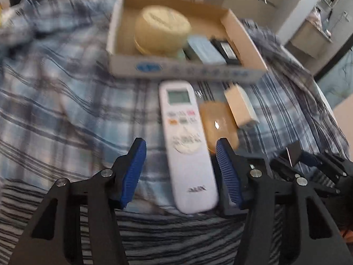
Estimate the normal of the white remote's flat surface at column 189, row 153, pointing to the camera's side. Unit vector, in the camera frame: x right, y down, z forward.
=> x=0.13, y=-0.36, z=-0.92
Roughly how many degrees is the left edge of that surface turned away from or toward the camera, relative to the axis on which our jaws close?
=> 8° toward the camera
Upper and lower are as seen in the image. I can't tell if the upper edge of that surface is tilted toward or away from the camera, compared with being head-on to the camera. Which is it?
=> away from the camera
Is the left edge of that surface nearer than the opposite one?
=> yes
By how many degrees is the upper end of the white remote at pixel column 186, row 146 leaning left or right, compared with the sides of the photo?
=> 9° left
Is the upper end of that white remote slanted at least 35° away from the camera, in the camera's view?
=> no
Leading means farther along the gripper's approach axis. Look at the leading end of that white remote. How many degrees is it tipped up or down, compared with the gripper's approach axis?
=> 43° up
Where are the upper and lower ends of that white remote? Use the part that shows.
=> column 175, row 79 and column 198, row 212
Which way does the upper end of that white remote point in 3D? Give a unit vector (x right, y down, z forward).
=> x=-0.13, y=-0.93, z=0.34
